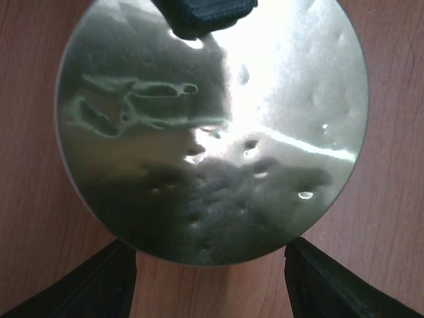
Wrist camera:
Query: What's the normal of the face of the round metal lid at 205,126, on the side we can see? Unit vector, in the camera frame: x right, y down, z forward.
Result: (0.10, 0.12, -0.99)
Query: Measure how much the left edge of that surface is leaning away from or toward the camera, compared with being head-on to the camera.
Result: 5 degrees toward the camera.
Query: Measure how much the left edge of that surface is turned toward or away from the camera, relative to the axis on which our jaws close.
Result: 6 degrees toward the camera.
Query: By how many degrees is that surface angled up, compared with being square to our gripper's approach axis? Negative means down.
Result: 18
